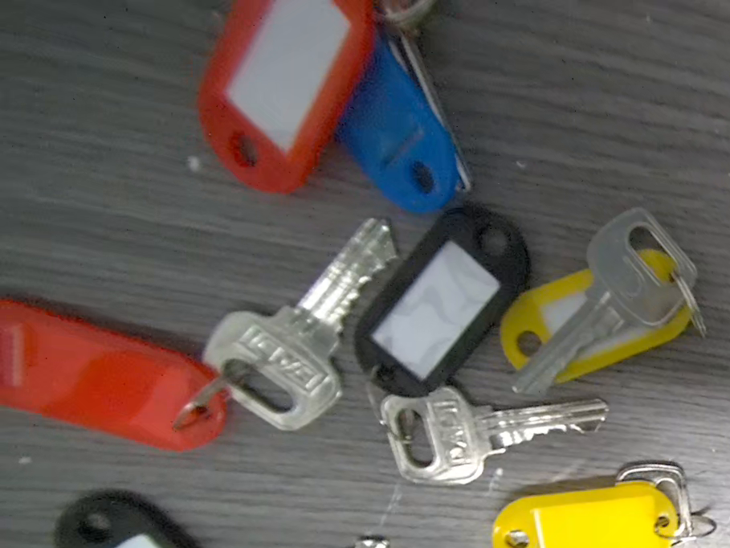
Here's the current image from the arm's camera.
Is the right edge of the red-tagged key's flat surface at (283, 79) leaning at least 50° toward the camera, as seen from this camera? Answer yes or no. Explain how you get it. Normal (right, down, forward): [-0.55, 0.16, -0.82]
Result: No.
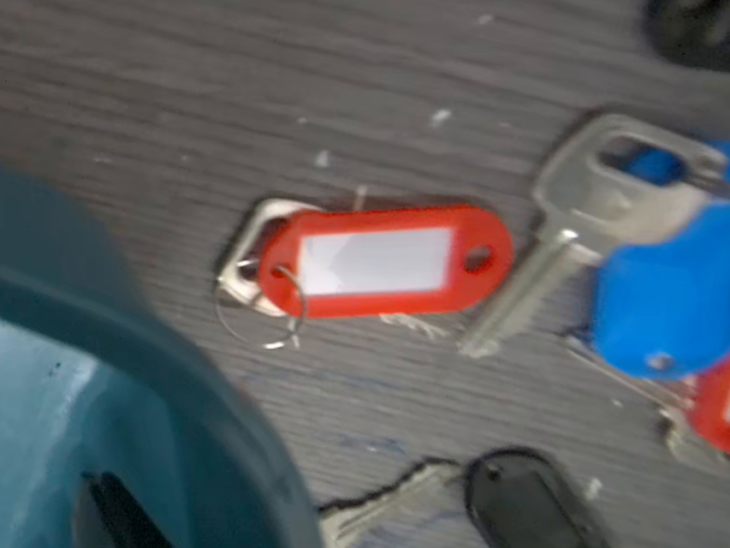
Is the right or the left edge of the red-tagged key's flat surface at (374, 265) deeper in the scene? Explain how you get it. Normal (right, down, forward): [0.43, 0.52, -0.74]
Result: Right.
